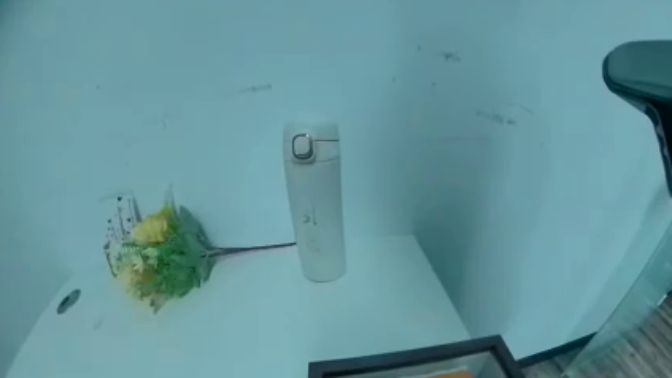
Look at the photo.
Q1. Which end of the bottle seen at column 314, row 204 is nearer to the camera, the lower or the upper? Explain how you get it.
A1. Ends: upper column 309, row 122; lower column 324, row 281
Axis, lower to upper (right, down, forward): x=-0.03, y=-0.94, z=-0.34
Result: Upper

